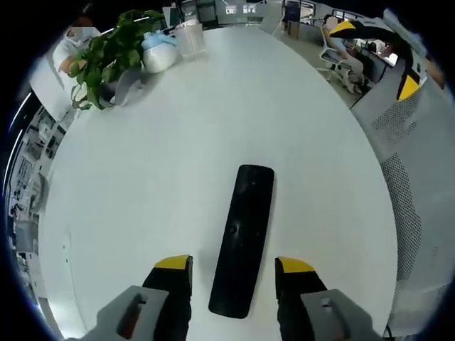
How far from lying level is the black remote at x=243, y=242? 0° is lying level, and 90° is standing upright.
0 degrees
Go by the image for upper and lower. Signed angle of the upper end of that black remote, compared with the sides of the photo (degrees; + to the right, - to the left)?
12
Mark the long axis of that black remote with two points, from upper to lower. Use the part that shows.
x=257, y=165 and x=225, y=316
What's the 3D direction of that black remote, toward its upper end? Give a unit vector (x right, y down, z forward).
[0.23, -0.88, 0.42]
